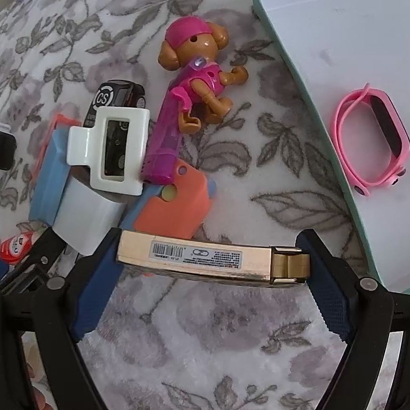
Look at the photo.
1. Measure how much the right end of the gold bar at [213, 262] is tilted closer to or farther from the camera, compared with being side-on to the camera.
0 deg
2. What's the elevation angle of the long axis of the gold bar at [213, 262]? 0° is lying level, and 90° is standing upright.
9 deg
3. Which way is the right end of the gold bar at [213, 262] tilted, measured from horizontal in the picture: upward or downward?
downward
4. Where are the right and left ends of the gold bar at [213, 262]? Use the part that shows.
[309, 271] and [118, 244]
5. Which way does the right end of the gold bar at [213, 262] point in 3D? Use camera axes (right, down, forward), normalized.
[0.99, 0.15, -0.06]
